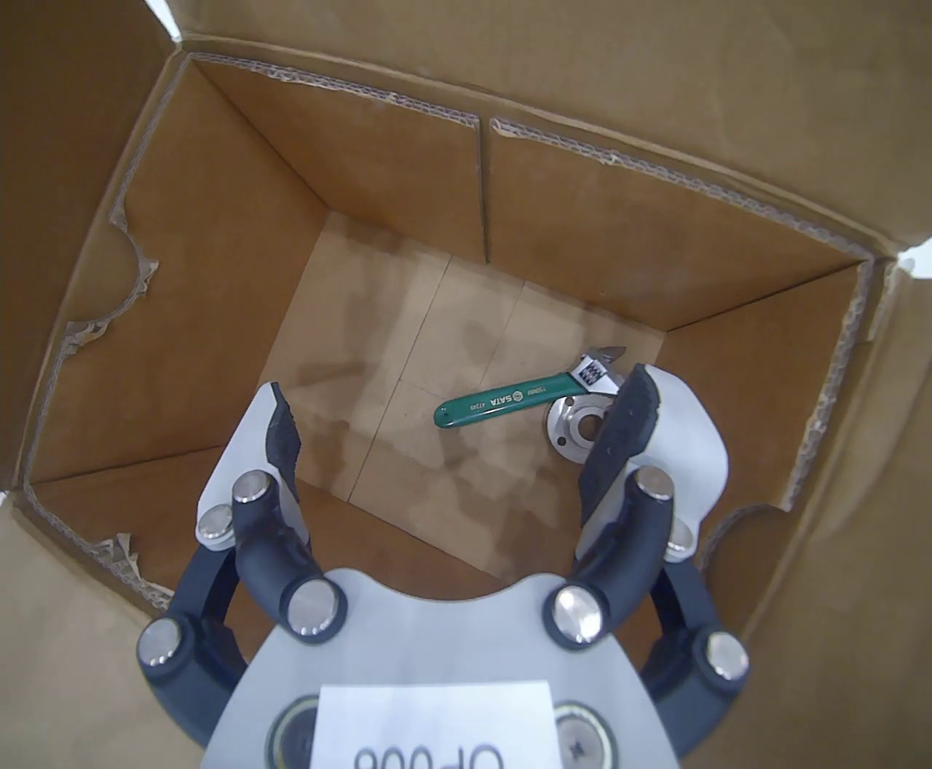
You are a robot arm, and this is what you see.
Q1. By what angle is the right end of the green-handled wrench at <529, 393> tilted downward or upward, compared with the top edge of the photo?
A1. upward by 16°

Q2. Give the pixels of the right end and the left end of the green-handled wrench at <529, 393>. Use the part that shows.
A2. <631, 364> and <434, 421>

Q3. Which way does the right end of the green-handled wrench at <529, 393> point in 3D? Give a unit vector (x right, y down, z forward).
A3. x=0.95, y=-0.28, z=-0.16

